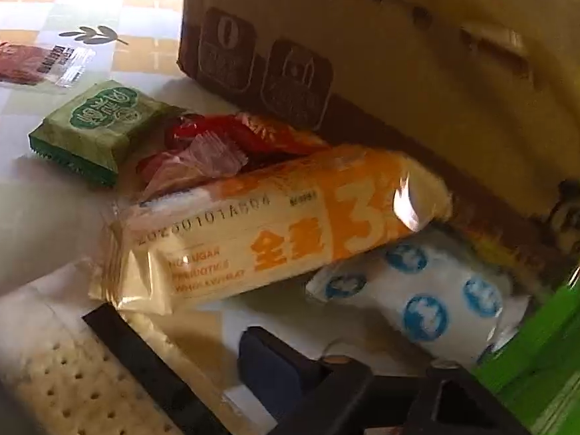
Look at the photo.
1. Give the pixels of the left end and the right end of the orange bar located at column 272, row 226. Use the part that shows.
column 98, row 276 and column 442, row 171
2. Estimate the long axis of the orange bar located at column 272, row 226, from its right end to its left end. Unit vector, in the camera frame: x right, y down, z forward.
x=-0.92, y=0.28, z=-0.29
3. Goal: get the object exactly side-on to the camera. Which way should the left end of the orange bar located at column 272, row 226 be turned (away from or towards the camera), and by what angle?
Turn it 16° away from the camera
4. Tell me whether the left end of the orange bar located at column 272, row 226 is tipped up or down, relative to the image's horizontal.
Down
